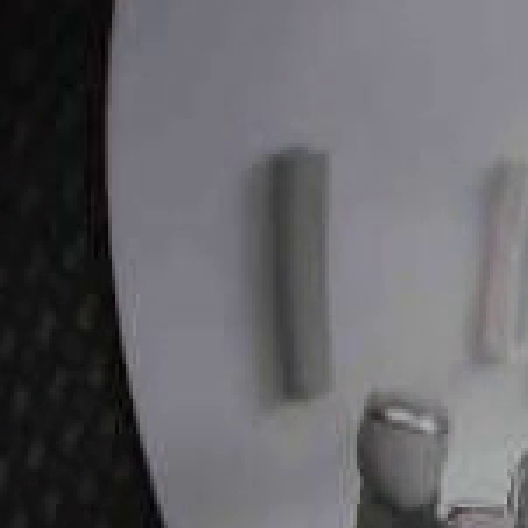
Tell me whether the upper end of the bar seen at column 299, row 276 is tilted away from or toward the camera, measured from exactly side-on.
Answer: toward
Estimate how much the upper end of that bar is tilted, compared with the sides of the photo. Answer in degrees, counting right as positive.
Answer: -3
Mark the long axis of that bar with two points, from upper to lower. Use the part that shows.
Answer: column 297, row 148 and column 309, row 400
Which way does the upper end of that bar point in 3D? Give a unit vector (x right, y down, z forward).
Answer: [-0.10, -0.96, -0.26]
